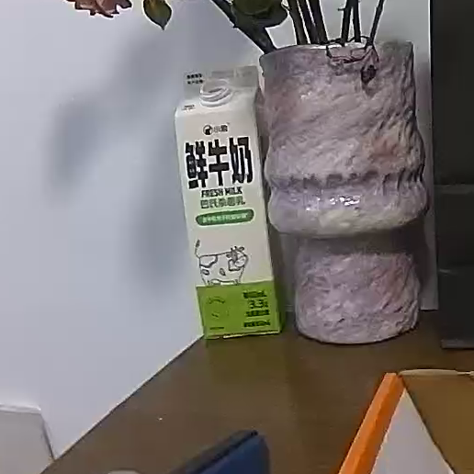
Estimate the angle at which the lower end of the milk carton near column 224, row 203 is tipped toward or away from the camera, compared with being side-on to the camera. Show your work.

Ends: lower column 240, row 336; upper column 215, row 69
Axis, upper to lower (right, down, forward): (0.11, 0.98, 0.16)
Result: 7 deg away

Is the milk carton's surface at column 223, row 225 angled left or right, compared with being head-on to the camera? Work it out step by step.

Normal (right, down, forward): (-0.20, 0.19, -0.96)
Result: left

